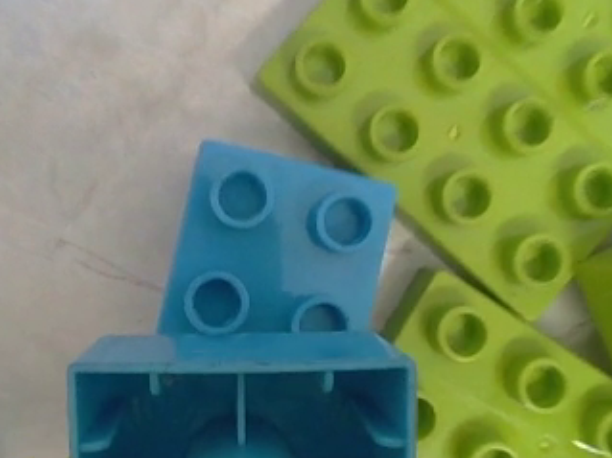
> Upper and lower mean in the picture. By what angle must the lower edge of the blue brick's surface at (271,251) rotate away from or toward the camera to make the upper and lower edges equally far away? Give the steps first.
Normal (right, down, forward): [0.13, -0.03, -0.99]
Result: 0 degrees.
